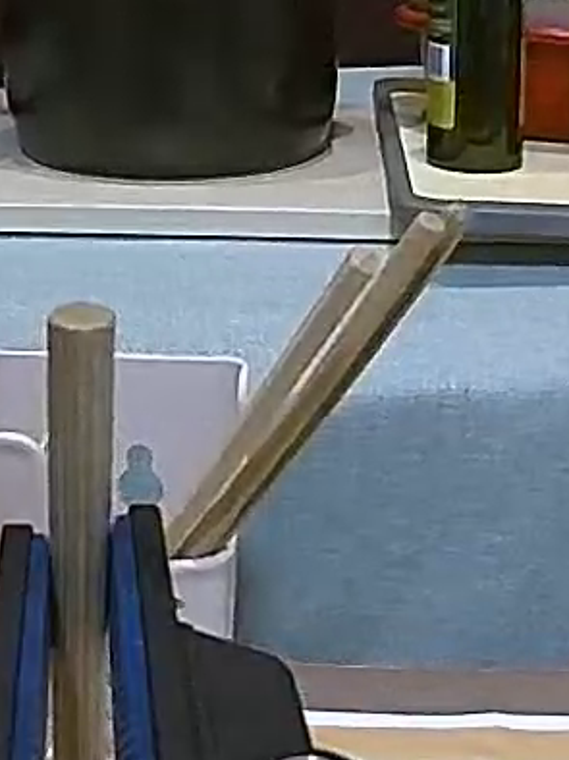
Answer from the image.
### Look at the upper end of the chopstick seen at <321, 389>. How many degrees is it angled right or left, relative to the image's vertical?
37° right.

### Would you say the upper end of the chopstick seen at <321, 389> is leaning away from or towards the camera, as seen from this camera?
Towards.

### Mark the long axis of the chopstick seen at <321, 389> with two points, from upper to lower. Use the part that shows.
<449, 211> and <187, 563>

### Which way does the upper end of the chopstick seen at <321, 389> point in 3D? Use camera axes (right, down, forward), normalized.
x=0.43, y=-0.61, z=-0.67

